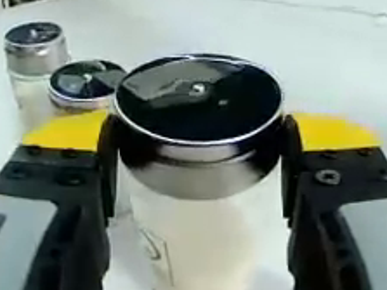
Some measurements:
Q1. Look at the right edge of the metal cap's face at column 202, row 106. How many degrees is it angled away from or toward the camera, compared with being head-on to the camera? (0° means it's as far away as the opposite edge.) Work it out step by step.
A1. Normal (right, down, forward): x=-0.02, y=-0.76, z=-0.65
Result: 1 degree toward.

